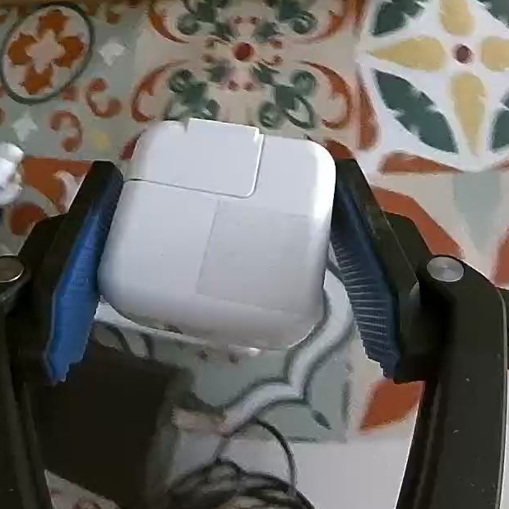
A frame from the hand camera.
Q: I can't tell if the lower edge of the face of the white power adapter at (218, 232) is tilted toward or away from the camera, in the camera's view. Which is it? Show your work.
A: Normal (right, down, forward): [0.05, -0.24, -0.97]
Result: Toward
